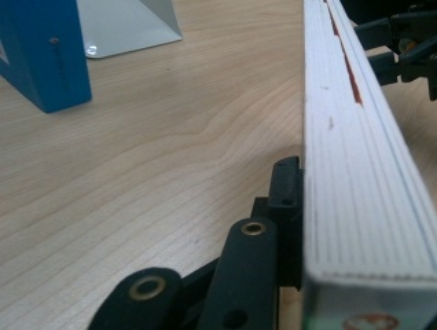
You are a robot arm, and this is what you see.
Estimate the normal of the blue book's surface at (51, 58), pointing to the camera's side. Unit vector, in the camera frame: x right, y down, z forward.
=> [0.66, 0.67, -0.33]
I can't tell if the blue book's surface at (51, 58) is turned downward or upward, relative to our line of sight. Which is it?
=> down
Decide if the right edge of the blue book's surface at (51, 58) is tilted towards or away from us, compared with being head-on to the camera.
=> away
